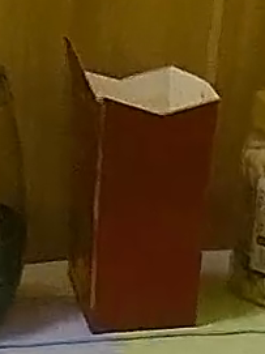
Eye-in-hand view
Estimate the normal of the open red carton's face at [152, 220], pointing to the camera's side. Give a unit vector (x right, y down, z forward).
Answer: x=0.21, y=0.26, z=-0.94
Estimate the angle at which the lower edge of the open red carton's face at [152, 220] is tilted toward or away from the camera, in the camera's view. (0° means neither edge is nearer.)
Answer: 18° away
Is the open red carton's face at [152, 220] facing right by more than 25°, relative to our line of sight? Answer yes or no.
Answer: no
